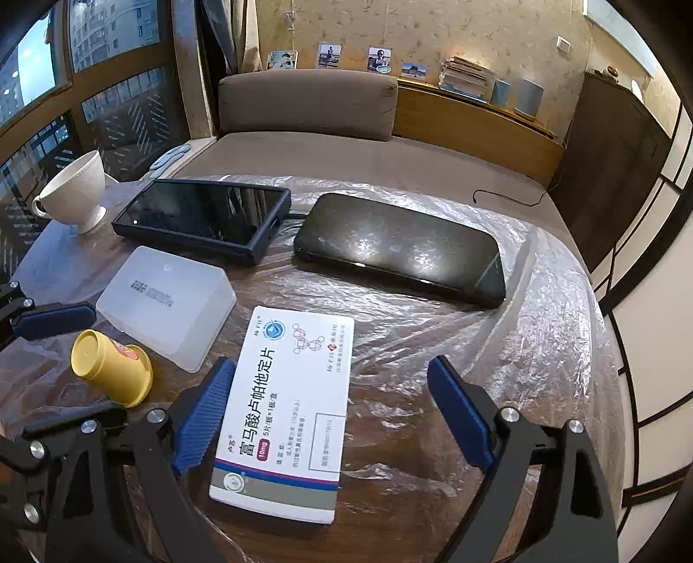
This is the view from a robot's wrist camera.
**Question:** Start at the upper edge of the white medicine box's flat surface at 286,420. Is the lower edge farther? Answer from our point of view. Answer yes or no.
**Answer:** No

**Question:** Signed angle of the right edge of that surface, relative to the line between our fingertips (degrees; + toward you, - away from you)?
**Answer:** -3

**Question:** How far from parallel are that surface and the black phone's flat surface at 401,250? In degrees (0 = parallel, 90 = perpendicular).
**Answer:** 4°

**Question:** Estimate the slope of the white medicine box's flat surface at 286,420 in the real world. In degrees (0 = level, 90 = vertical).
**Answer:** 4°

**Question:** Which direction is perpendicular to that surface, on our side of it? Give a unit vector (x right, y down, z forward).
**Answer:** (0.10, -0.66, -0.74)

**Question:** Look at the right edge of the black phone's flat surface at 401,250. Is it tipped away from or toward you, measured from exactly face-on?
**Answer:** Away from me

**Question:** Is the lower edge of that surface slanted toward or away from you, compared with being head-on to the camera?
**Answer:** Toward me

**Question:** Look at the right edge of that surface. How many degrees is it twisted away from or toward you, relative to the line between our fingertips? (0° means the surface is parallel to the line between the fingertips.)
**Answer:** Away from me by 2°

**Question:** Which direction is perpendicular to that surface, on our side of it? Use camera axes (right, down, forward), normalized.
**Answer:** (0.08, -0.61, -0.79)

